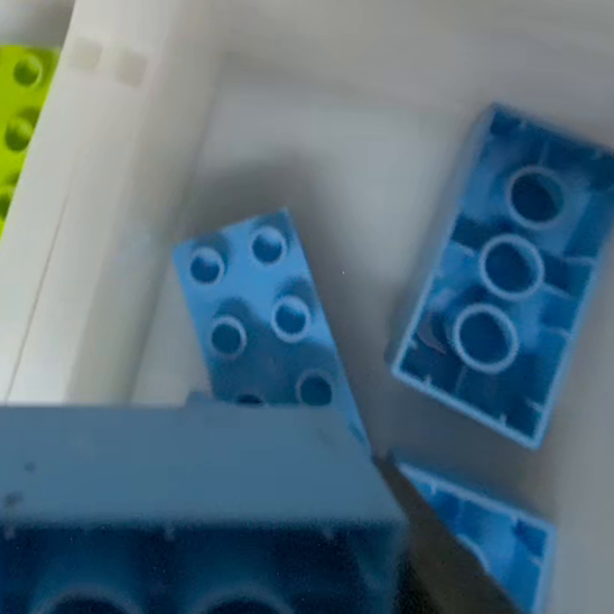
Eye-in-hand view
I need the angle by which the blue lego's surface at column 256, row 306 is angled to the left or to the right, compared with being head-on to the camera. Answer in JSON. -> {"direction": "none", "degrees": 0}
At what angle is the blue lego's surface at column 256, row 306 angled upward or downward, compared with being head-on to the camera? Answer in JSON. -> {"direction": "down", "degrees": 4}
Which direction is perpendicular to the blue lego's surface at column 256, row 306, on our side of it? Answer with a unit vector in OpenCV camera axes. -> (0.06, 0.07, -1.00)
